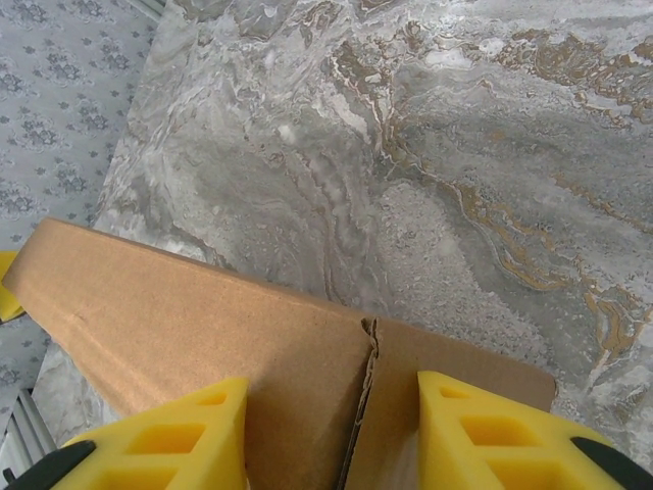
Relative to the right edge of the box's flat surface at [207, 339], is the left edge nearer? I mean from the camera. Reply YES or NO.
NO
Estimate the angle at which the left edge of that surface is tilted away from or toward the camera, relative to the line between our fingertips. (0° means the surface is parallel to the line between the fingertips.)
36 deg away
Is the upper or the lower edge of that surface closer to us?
lower
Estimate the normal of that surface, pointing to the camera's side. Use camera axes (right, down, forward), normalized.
x=-0.60, y=-0.36, z=-0.71
